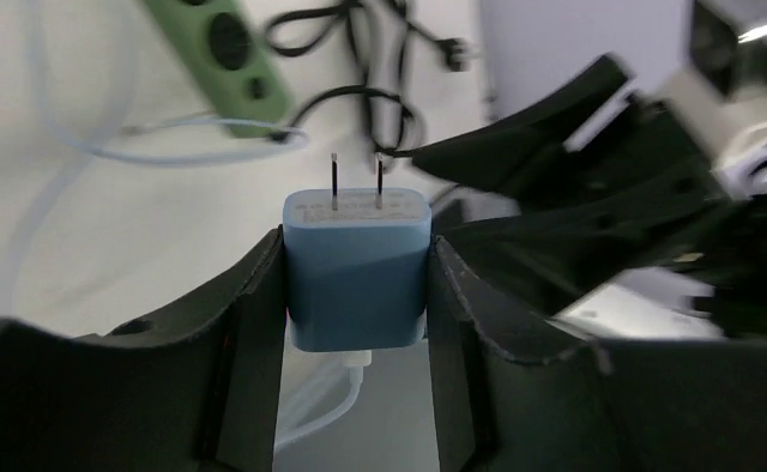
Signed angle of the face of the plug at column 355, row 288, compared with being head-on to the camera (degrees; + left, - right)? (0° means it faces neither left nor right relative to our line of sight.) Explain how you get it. Normal (right, down, forward): [0.10, 0.45, -0.89]
Result: -3
